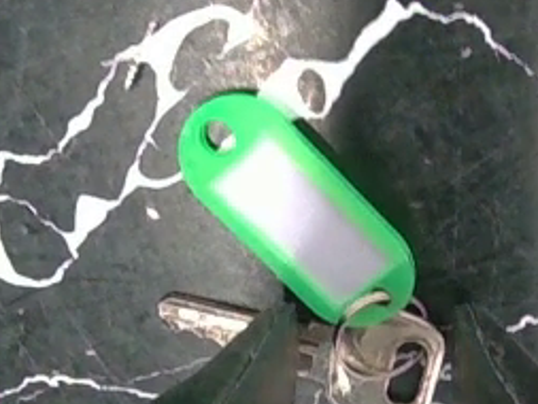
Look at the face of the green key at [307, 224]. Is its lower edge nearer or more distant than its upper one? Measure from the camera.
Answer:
More distant.
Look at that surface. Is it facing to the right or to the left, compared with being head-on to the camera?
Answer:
Left.
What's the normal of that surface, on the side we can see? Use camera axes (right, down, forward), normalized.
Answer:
[-0.22, 0.31, -0.92]
